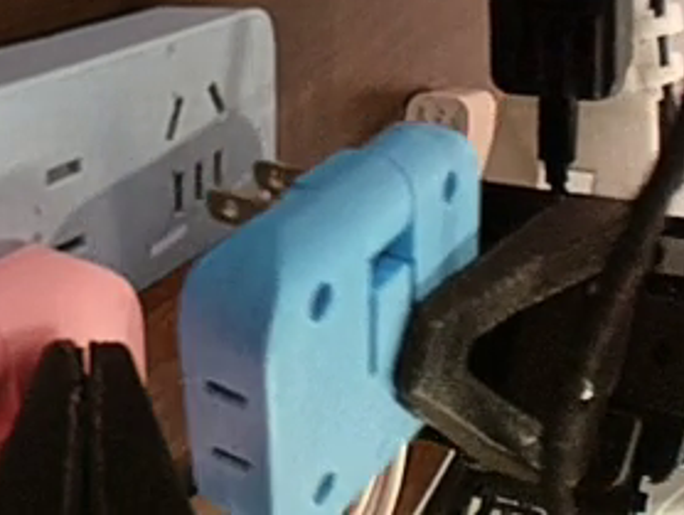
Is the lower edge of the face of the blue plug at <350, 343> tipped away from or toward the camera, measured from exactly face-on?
Away.
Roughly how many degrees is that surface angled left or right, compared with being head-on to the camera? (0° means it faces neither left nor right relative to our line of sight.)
Right by 60 degrees.
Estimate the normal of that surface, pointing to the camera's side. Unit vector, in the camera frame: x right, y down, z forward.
[0.83, 0.21, -0.51]
